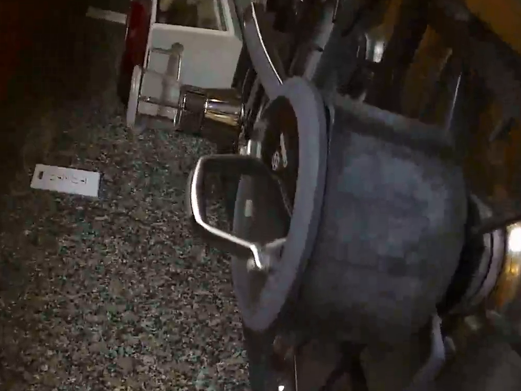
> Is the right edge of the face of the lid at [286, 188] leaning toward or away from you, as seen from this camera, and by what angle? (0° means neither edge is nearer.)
70° toward
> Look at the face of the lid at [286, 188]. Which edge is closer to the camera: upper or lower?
lower
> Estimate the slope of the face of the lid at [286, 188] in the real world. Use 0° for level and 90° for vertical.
3°
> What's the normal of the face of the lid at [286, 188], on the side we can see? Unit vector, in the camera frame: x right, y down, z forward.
[-0.93, -0.21, -0.29]
